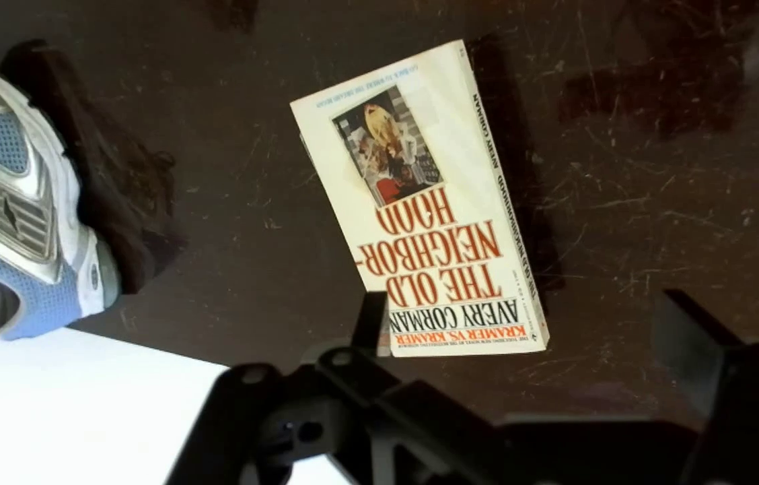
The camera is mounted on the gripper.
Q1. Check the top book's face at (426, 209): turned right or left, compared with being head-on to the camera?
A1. left

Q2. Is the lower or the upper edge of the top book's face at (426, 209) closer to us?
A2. upper

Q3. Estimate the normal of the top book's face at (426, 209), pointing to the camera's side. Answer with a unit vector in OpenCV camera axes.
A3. x=-0.47, y=0.38, z=-0.80

